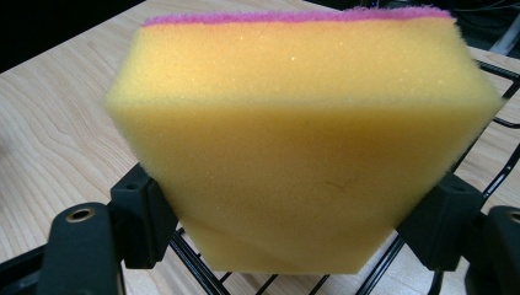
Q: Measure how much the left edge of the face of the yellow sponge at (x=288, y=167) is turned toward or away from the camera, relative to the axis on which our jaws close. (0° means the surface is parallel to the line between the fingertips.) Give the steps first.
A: Normal (right, down, forward): [-0.07, 0.77, -0.63]
Line between the fingertips: [1.00, 0.01, 0.01]
Result: Away by 4°.
